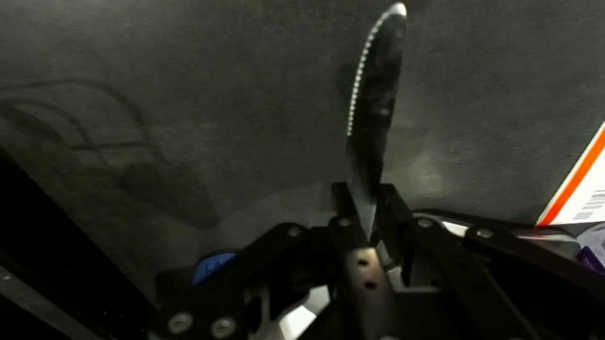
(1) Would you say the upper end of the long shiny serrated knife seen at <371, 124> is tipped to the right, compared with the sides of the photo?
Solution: Yes
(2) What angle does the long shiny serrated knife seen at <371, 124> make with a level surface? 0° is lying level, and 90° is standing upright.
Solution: 4°
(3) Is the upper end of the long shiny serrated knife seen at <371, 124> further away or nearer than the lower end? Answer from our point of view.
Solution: Nearer
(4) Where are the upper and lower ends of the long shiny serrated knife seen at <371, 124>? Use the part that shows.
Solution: <388, 2> and <355, 235>
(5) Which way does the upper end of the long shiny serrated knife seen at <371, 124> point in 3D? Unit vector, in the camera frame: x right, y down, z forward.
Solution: x=-0.01, y=-0.76, z=-0.65
